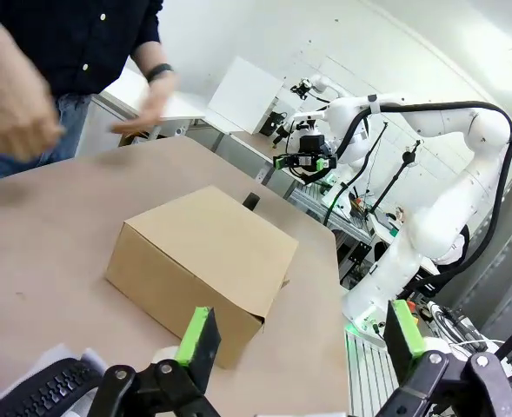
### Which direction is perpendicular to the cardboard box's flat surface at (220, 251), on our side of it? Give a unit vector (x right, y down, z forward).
x=0.52, y=-0.78, z=-0.35

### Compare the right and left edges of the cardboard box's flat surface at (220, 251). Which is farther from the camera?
the right edge

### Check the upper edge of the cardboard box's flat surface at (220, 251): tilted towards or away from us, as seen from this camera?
away from us

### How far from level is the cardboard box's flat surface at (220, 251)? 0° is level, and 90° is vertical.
1 degree

